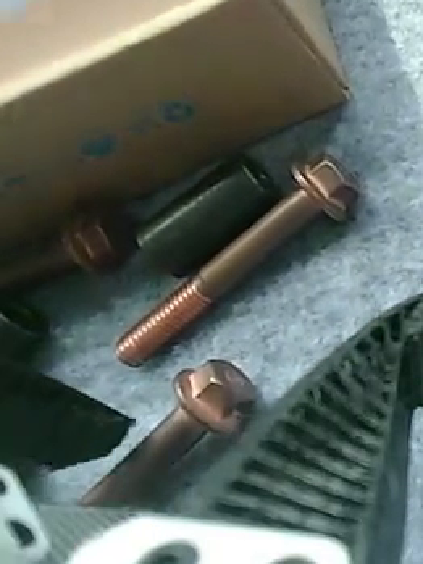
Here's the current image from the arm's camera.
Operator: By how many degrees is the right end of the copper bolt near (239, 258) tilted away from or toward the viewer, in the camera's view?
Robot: toward by 21°
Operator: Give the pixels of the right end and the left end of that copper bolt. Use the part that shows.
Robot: (344, 169) and (121, 360)
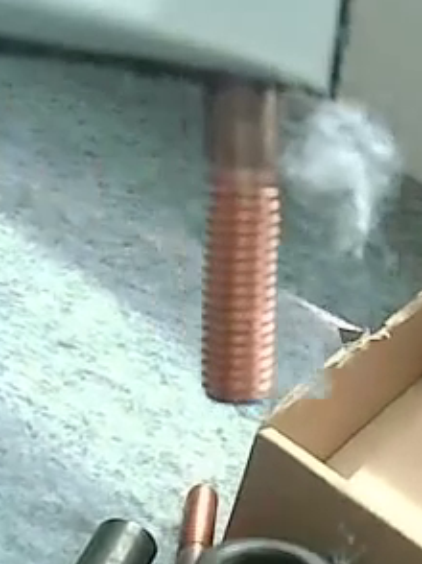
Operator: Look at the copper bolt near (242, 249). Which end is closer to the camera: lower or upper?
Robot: lower
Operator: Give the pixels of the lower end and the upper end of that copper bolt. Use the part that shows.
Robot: (238, 402) and (246, 81)
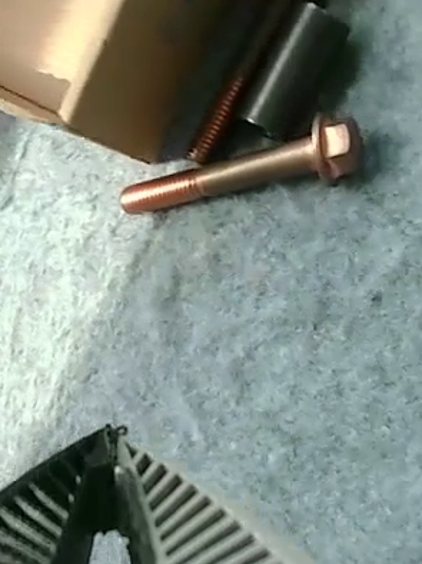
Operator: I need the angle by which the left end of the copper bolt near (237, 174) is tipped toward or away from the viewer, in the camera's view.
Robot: away by 25°
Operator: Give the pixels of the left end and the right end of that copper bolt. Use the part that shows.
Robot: (121, 204) and (361, 141)
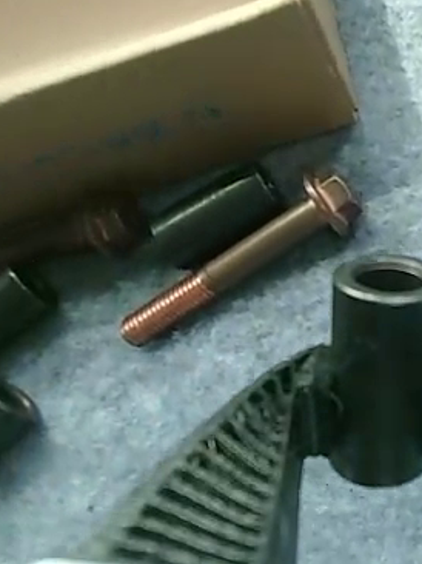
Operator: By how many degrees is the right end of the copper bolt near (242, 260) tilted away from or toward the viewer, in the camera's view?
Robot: toward by 16°
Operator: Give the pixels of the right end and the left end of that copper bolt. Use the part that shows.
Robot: (351, 190) and (123, 337)
